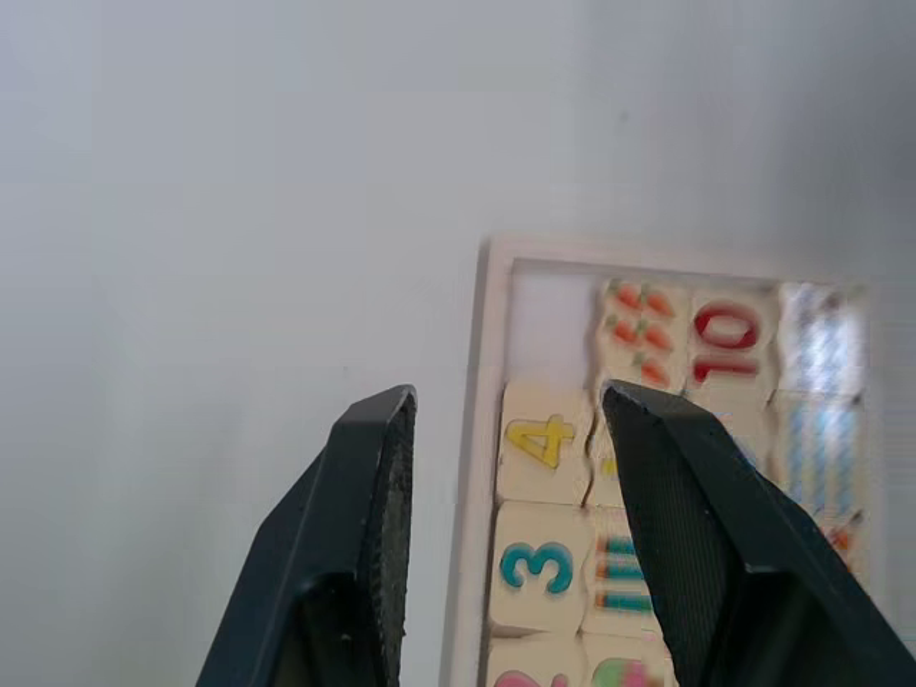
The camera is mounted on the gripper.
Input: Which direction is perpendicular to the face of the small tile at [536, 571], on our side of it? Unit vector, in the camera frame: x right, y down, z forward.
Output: x=-0.06, y=-0.18, z=-0.98
